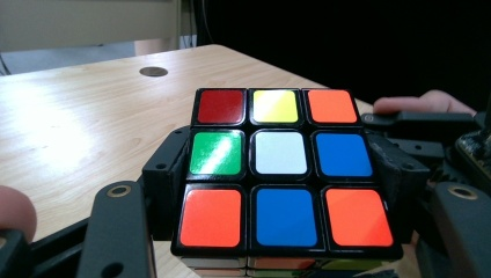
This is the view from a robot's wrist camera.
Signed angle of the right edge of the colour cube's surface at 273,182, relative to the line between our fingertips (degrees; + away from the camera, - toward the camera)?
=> -2
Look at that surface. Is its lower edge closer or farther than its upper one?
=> Closer.
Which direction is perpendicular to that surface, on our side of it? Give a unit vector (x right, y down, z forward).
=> (-0.04, -0.59, -0.81)
